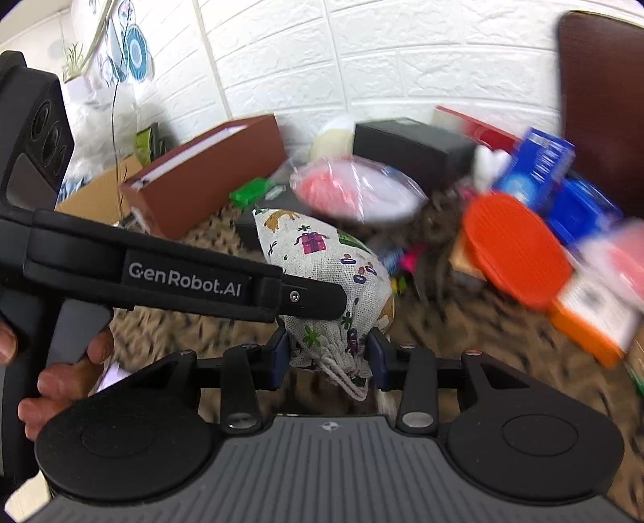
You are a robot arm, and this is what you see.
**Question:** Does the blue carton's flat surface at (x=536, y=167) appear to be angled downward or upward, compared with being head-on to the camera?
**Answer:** up

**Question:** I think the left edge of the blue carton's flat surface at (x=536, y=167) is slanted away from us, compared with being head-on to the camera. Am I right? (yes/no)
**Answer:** yes

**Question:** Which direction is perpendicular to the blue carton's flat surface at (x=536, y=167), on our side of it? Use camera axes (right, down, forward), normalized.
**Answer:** (-0.75, -0.28, -0.60)

